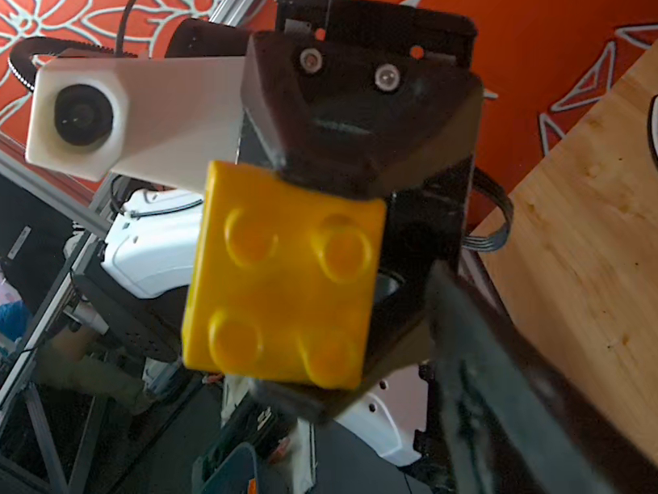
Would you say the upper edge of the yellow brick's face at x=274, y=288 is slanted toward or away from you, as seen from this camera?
Toward.
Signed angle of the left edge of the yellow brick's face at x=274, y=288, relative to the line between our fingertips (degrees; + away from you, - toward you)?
1
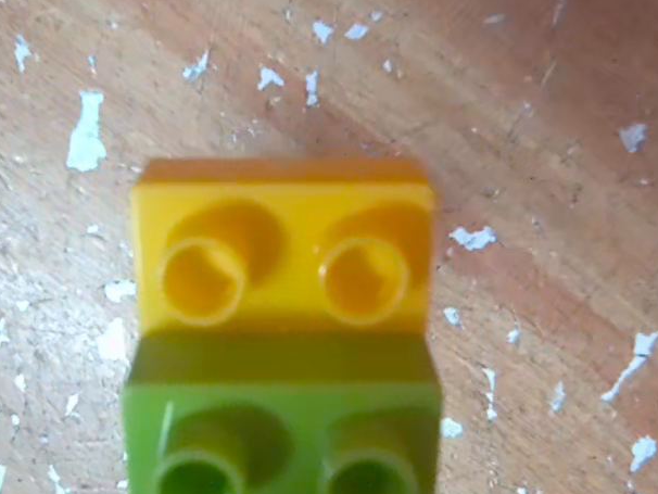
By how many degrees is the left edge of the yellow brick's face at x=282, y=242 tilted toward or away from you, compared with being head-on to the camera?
0°.
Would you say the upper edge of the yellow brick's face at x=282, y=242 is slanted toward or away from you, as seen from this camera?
Toward.
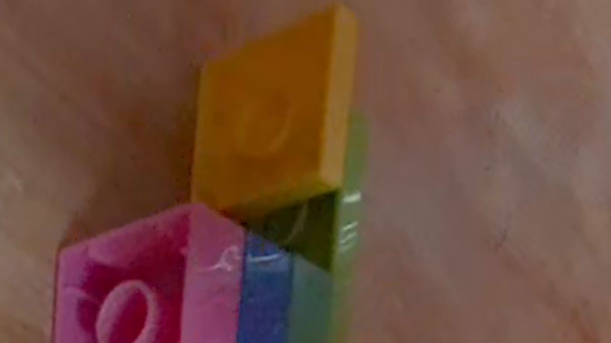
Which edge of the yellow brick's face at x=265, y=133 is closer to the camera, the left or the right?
Right.
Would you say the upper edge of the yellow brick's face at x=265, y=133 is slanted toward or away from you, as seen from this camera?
Away.
